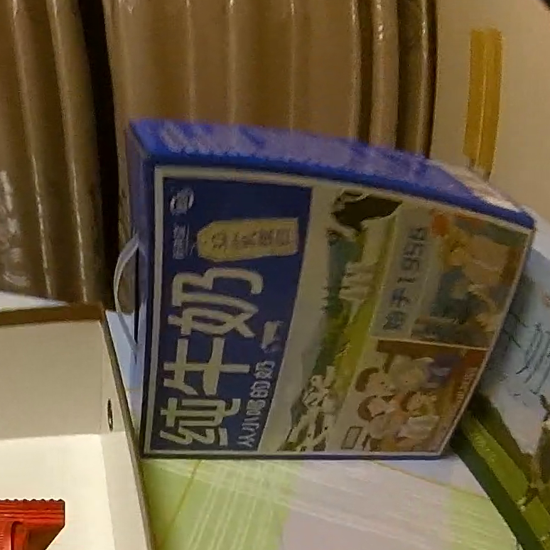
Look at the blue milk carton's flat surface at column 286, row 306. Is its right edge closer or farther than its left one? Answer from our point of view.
Farther
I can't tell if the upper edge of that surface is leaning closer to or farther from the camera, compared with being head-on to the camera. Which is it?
Closer
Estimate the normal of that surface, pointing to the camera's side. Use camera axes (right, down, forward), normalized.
(0.28, 0.47, -0.84)
